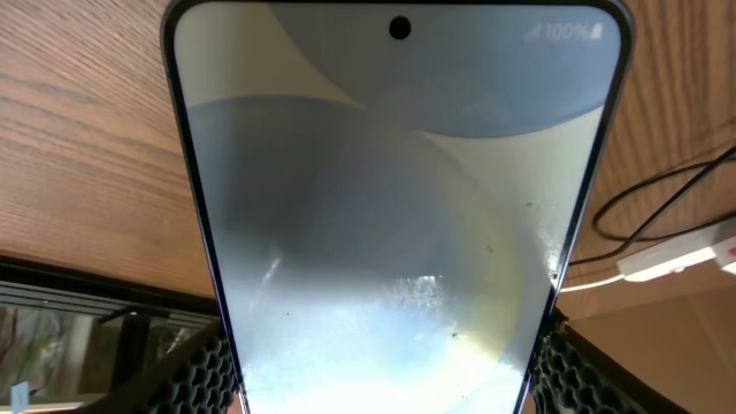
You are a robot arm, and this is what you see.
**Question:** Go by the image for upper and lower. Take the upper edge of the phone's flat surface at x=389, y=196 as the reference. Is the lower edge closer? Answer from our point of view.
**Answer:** No

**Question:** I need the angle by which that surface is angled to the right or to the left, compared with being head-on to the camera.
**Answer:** Right by 3°

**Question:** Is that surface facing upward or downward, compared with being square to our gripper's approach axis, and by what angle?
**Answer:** 0°

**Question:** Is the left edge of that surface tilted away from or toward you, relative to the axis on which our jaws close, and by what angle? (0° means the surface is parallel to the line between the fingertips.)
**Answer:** 0°

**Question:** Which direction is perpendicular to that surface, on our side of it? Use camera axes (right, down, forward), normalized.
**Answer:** [-0.01, 0.44, -0.90]

